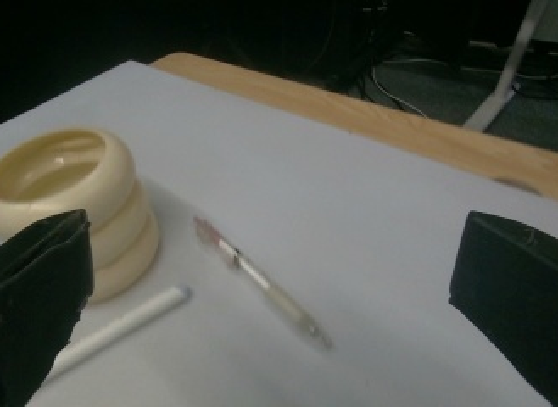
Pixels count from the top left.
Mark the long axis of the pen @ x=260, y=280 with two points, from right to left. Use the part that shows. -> x=331, y=346 and x=194, y=219
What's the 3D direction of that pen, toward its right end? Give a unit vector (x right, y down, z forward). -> (0.68, 0.48, -0.55)
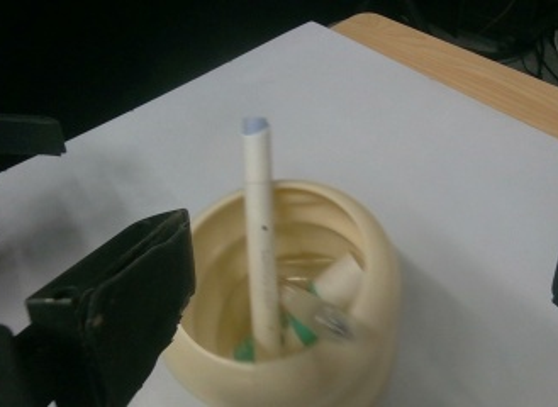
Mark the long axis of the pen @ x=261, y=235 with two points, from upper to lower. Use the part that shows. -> x=256, y=117 and x=267, y=358
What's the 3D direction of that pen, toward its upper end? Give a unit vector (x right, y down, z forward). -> (-0.04, -0.99, -0.15)
